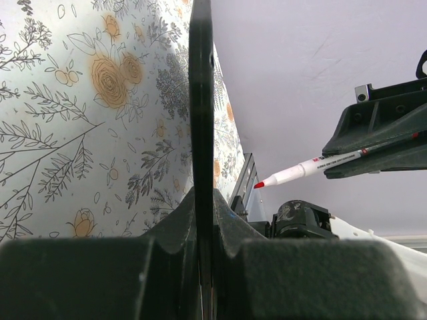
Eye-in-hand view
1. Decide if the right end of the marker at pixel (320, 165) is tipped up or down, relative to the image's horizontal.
Up.
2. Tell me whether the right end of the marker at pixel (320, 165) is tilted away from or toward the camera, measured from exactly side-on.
Away.
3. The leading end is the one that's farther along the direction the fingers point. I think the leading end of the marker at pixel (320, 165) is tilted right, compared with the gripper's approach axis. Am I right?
Yes.
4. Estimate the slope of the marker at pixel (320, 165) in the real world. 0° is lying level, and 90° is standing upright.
63 deg.
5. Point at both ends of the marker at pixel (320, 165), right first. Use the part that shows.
(401, 140) and (253, 185)
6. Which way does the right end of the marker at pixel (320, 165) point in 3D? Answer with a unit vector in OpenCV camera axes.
x=0.96, y=-0.27, z=0.11
